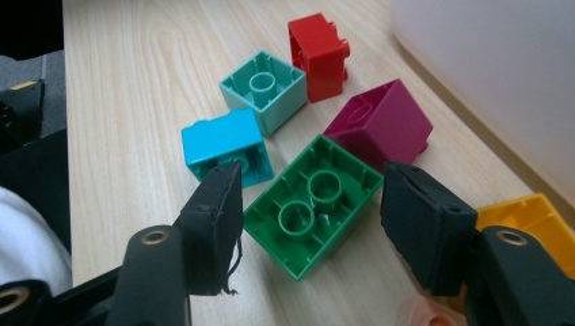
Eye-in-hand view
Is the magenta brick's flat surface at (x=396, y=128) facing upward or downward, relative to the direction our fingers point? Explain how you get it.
Normal (right, down, forward): (0.45, -0.05, -0.89)
Fingers: (-0.01, -0.31, 0.95)
Result: Up.
